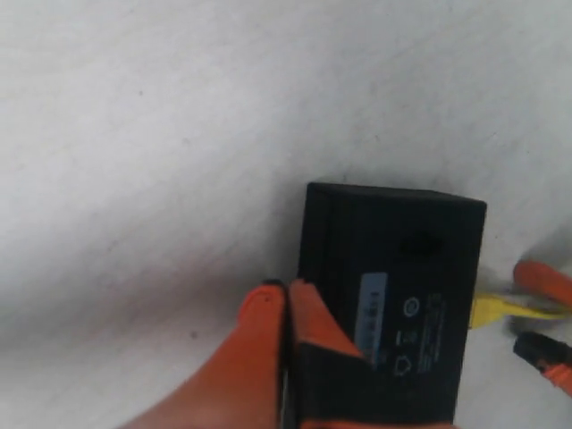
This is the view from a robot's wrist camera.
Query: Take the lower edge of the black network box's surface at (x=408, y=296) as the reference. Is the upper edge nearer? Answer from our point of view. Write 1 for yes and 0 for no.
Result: 1
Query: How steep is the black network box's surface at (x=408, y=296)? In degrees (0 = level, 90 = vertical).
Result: 3°.
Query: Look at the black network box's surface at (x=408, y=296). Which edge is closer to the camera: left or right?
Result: Left.
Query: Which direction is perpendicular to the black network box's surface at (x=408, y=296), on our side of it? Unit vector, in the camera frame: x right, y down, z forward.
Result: [0.45, 0.14, -0.88]
